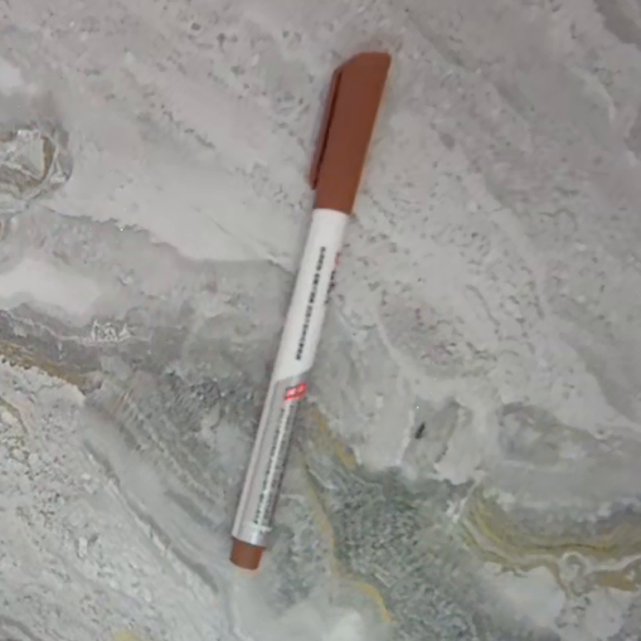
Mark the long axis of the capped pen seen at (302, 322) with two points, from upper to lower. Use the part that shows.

(370, 49) and (241, 569)

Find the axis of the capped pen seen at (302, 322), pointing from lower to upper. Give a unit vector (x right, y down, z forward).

[0.23, -0.97, 0.05]

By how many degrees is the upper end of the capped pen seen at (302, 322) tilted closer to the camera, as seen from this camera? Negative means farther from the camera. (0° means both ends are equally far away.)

-3

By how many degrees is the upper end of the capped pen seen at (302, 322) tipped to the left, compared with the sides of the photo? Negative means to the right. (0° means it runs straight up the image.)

-14

